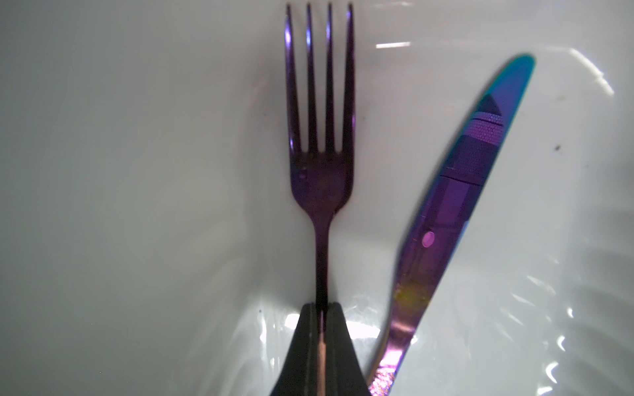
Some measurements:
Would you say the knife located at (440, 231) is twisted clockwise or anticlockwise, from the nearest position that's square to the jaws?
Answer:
clockwise
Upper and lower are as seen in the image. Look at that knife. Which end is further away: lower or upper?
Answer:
lower
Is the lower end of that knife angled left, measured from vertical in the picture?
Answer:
yes
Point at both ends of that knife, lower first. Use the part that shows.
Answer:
(370, 392) and (516, 54)
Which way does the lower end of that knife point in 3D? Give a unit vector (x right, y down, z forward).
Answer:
[-0.29, 0.92, 0.25]
